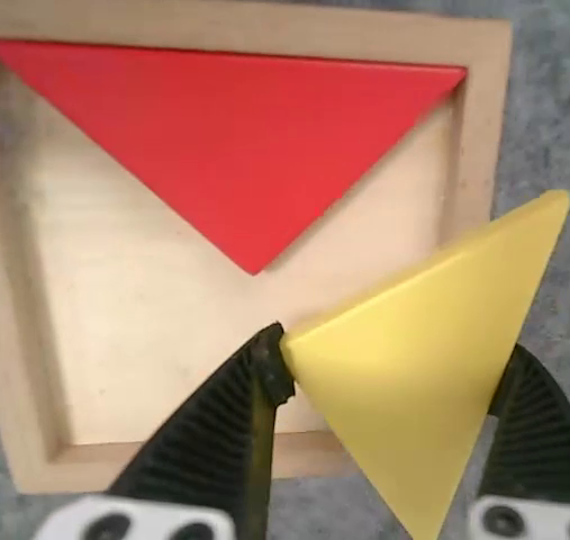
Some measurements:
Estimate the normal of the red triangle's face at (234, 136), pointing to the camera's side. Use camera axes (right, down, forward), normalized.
(0.01, 0.32, -0.95)
